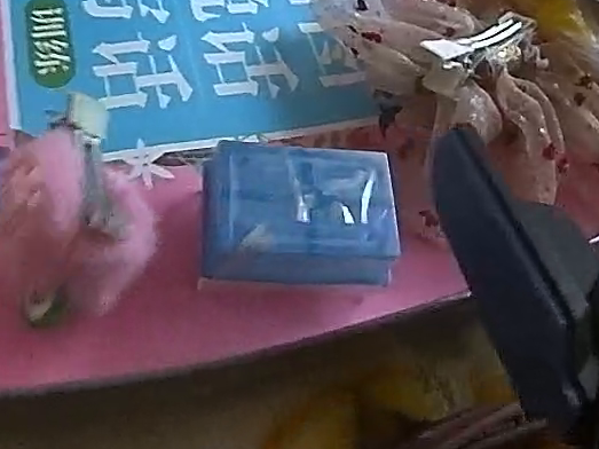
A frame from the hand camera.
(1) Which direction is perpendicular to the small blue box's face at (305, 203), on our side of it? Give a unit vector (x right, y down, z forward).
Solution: (0.25, -0.42, -0.87)
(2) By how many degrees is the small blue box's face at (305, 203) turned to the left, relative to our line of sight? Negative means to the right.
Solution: -16
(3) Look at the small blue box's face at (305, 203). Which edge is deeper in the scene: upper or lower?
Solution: Upper
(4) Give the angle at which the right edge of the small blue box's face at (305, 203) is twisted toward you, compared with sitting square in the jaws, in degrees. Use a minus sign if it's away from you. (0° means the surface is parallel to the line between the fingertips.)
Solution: -8
